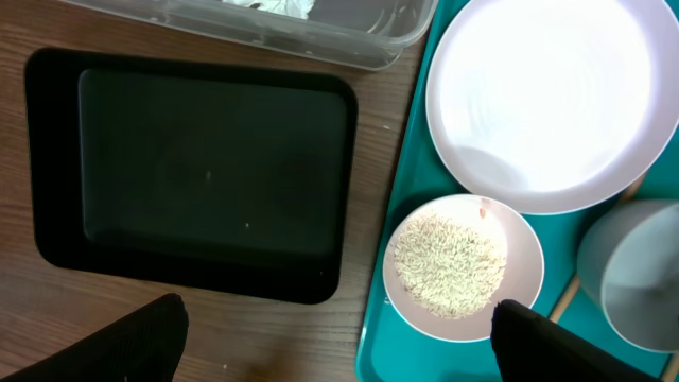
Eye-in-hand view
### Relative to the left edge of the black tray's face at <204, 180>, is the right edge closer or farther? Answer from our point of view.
closer

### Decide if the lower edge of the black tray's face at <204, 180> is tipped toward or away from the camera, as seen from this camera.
away

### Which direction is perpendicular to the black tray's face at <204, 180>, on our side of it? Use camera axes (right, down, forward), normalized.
(-0.09, 0.18, -0.98)

